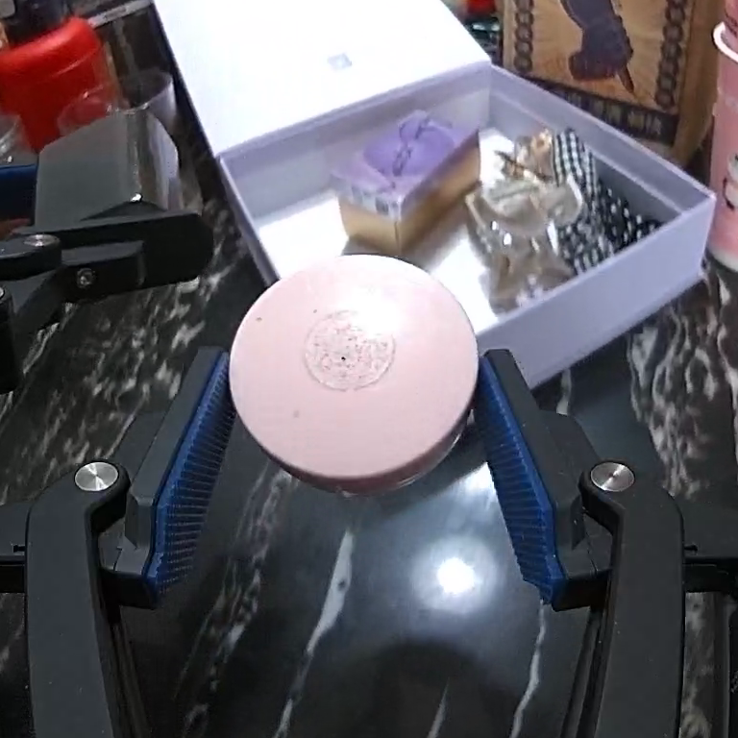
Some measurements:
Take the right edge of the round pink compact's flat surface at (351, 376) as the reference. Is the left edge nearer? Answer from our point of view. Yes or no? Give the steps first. Normal (right, down, forward): x=-0.10, y=-0.38, z=-0.92
Result: no
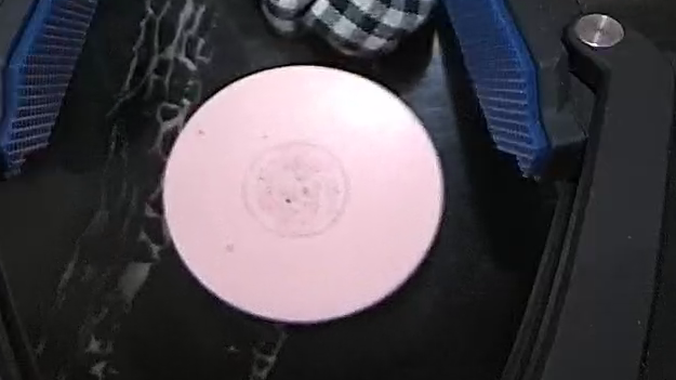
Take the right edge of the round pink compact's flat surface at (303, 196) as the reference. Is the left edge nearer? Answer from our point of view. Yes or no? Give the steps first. Normal (right, down, forward): x=-0.15, y=0.02, z=-0.99
Result: no
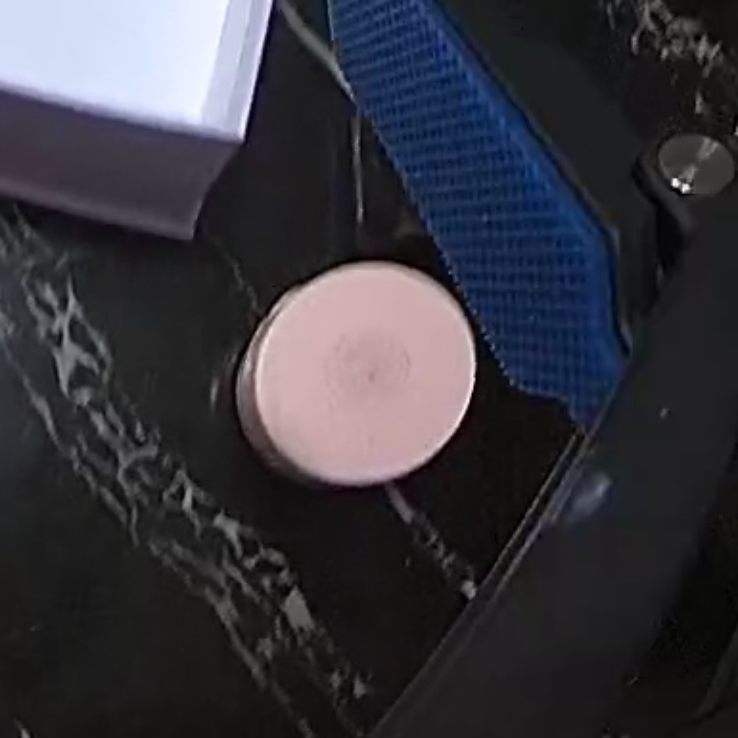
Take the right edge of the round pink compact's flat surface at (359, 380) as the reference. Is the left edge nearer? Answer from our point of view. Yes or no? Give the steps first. Normal (right, down, forward): x=0.34, y=-0.16, z=-0.93
Result: yes
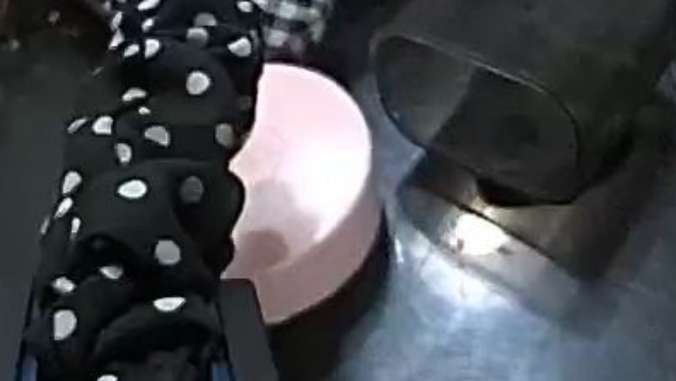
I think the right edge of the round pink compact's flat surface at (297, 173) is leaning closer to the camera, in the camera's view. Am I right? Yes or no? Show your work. Normal (right, down, forward): x=-0.18, y=-0.55, z=-0.81
Result: yes
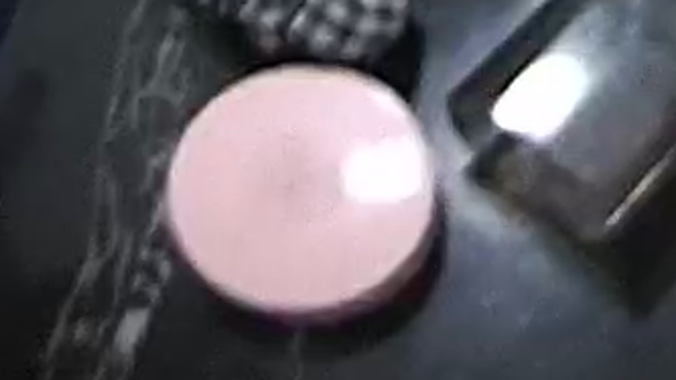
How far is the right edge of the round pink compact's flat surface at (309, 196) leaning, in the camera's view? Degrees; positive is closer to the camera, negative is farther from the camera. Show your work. Normal (right, down, forward): x=-0.17, y=-0.27, z=-0.95
Result: 11
